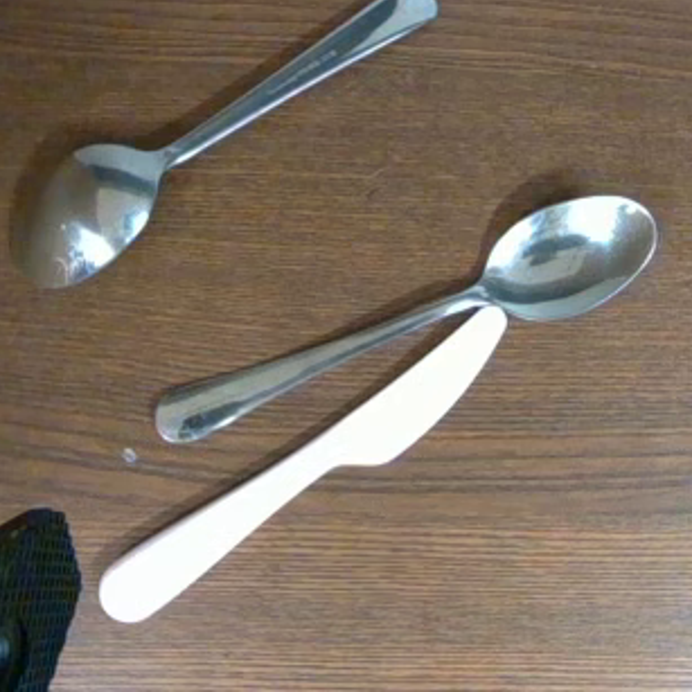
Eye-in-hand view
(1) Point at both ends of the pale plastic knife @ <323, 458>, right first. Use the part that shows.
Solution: <515, 331> and <101, 604>
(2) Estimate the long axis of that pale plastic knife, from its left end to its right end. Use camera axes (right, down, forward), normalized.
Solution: [0.84, -0.54, -0.05]
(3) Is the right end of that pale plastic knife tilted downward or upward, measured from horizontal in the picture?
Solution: upward
